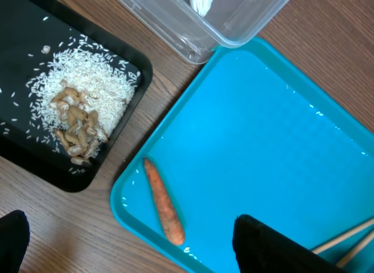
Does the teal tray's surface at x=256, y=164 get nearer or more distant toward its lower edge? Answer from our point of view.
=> More distant.
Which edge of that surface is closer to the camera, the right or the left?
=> The left edge.
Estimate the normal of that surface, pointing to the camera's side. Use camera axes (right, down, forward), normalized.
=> (0.26, 0.12, -0.96)
